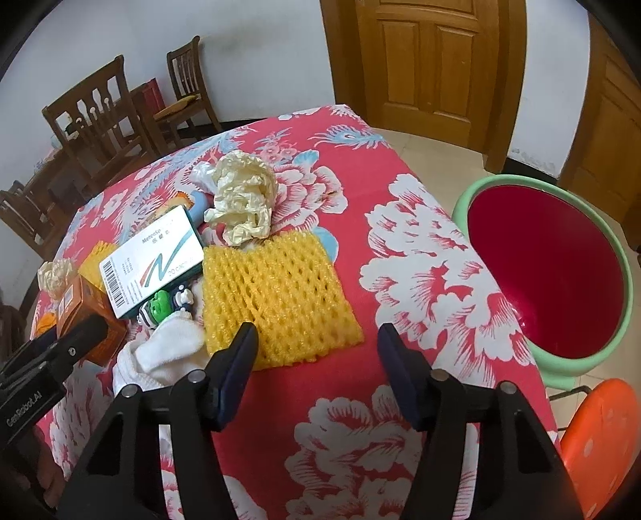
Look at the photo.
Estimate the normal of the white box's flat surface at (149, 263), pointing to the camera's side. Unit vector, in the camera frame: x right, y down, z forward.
[0.17, -0.23, -0.96]
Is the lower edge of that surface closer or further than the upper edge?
Closer.
